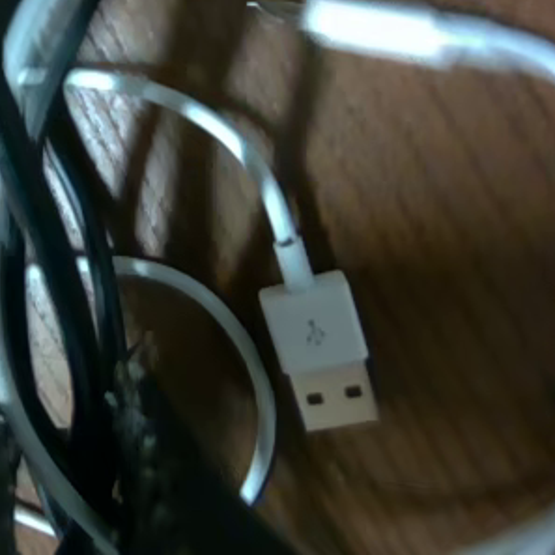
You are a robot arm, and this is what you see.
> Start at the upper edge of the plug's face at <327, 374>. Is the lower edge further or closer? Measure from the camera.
further
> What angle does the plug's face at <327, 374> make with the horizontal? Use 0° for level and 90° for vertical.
6 degrees
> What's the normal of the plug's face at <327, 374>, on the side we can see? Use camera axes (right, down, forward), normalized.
(0.07, 0.39, -0.92)
